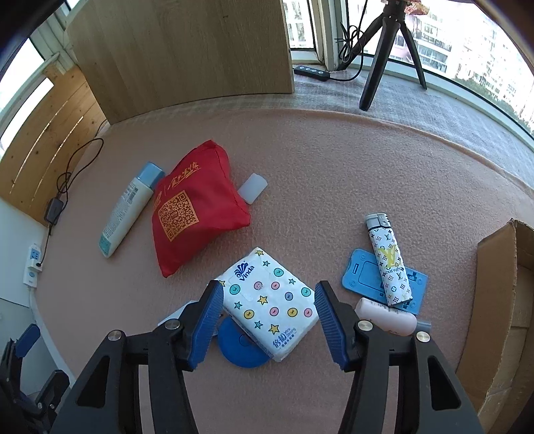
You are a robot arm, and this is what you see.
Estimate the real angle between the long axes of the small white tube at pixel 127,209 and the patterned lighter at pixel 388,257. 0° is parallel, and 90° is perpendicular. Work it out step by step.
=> Ends: lower 102,254; upper 157,166
Axis, upper to lower (right, down, forward): [-0.56, 0.81, -0.20]
Other ends: upper 373,213; lower 400,303
Other axis, lower to upper: [-0.06, -0.82, 0.57]
Result: 42 degrees
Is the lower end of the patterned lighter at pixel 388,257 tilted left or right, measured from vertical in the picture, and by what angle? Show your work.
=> Ends: lower 400,303; upper 373,213
Result: 16 degrees right
